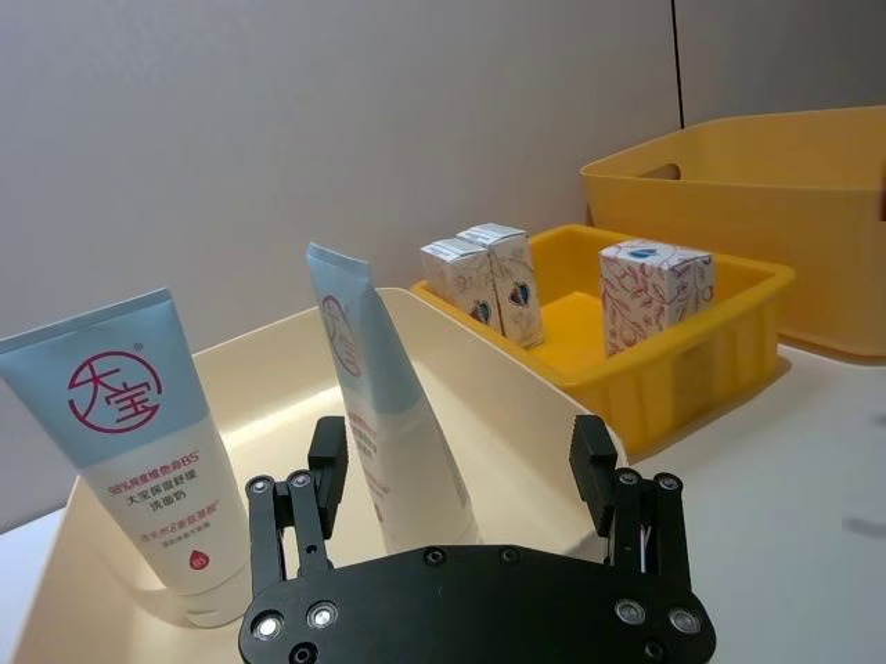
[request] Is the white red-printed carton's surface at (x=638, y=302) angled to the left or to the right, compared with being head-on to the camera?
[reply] To the left.
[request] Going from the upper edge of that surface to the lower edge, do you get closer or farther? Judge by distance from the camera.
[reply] Farther.
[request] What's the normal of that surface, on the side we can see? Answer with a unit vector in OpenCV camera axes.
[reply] [-0.88, 0.35, -0.32]
